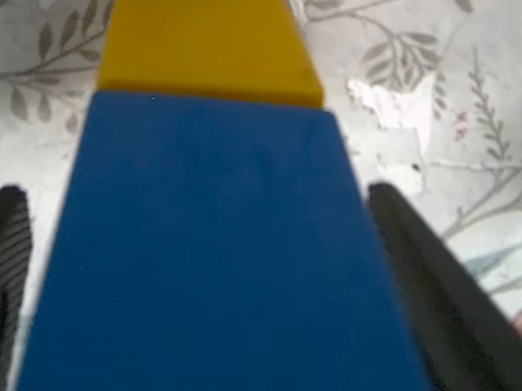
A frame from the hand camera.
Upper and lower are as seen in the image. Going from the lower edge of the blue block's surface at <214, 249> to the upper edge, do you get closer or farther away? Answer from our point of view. Farther away
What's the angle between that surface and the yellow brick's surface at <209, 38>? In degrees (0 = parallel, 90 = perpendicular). 6°
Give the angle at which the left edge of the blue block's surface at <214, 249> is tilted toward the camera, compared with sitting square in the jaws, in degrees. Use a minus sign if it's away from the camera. 6
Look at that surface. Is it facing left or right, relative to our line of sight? Right
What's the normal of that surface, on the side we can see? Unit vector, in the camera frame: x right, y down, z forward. [0.16, -0.70, -0.70]
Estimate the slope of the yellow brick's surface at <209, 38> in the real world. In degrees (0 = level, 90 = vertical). 90°
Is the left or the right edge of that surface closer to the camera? The left edge
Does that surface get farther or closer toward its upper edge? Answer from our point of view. Farther
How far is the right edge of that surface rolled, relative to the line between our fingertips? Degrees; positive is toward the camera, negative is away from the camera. -5
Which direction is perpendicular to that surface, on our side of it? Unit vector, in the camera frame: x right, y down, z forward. [0.13, -0.77, -0.63]
